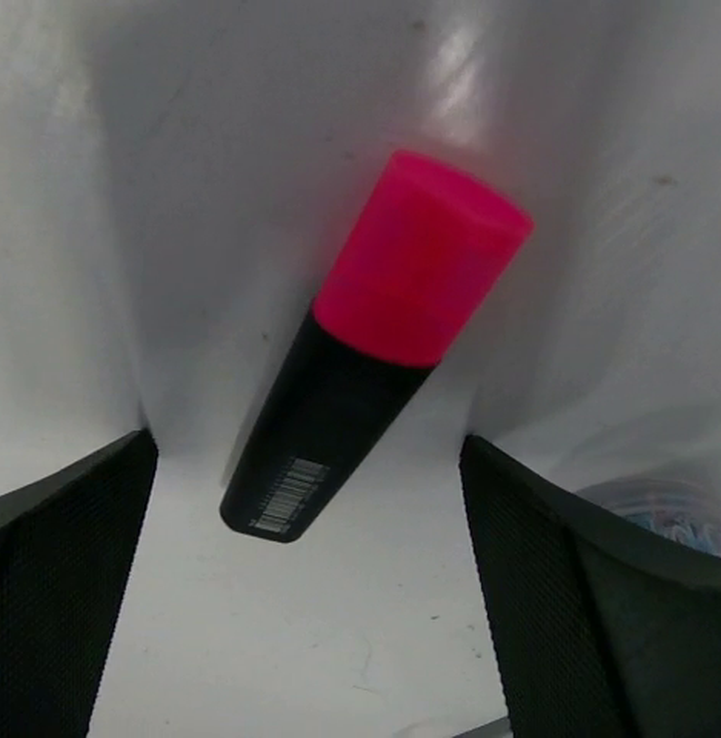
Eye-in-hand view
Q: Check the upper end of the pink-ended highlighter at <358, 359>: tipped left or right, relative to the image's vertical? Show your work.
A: Ends: upper <473, 177>; lower <245, 536>
Result: right
